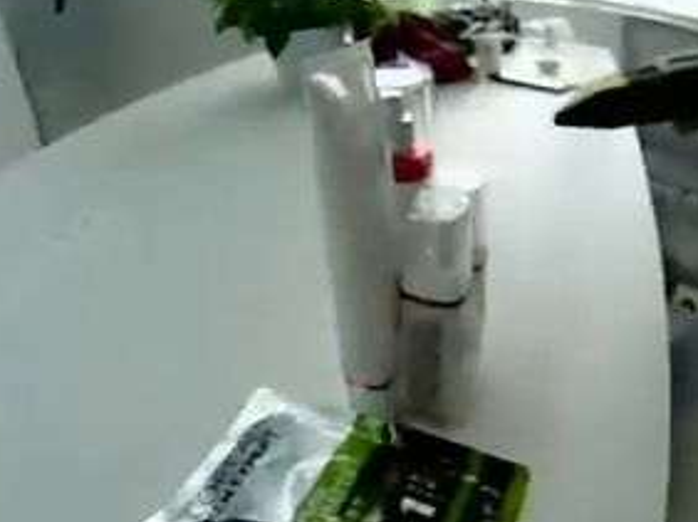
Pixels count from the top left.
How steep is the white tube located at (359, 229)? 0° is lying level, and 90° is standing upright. 89°
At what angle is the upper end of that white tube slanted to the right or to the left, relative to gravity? to the right by 1°
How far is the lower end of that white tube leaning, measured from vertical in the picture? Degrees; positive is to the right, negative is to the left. 6
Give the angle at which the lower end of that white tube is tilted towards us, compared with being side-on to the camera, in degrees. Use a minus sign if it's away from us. -30
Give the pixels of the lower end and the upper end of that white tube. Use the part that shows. (373, 415) and (337, 45)
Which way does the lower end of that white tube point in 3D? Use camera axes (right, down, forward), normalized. [0.09, 0.86, 0.50]
